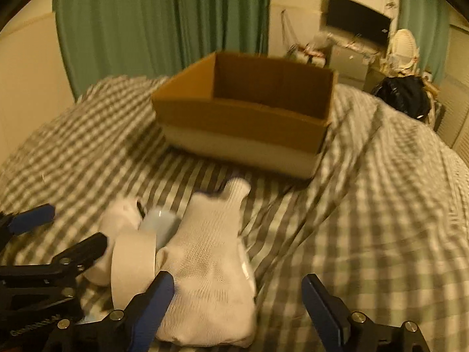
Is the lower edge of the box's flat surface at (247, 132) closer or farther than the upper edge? farther
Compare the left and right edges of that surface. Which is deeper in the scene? the left edge
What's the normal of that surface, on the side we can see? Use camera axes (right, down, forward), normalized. [-0.37, 0.72, -0.59]
